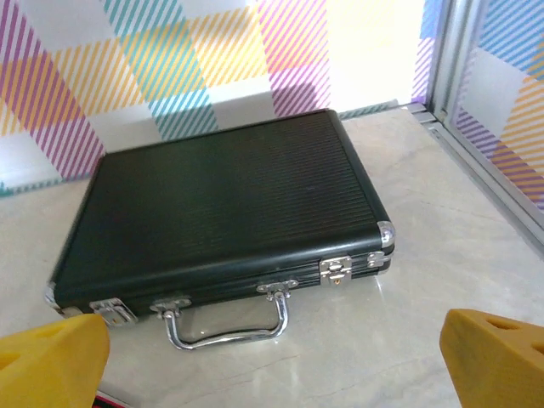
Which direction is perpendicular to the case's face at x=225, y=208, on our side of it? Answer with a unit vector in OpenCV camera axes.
(-0.14, -0.69, -0.71)

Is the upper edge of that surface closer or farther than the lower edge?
Farther.

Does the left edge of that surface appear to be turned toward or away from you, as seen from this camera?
Away.

